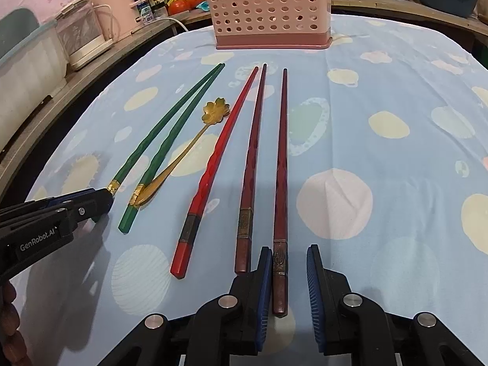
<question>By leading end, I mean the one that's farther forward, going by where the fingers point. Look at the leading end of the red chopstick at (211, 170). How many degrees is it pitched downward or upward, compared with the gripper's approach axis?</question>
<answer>40° up</answer>
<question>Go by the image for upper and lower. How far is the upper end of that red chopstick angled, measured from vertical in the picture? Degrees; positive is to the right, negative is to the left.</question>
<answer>21</answer>
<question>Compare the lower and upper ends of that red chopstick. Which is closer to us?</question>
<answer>lower</answer>
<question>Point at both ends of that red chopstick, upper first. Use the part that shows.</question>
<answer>(257, 66) and (176, 277)</answer>
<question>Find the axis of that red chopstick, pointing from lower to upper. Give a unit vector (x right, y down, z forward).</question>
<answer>x=0.21, y=-0.78, z=0.59</answer>
